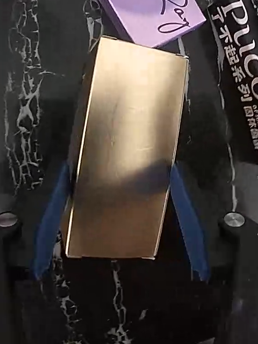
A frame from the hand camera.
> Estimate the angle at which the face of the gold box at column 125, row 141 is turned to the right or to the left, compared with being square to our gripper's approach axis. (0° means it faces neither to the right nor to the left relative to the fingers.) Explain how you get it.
Normal (right, down, forward): x=0.27, y=0.16, z=-0.95
Fingers: x=-0.05, y=-0.52, z=0.85
Result: 14° right
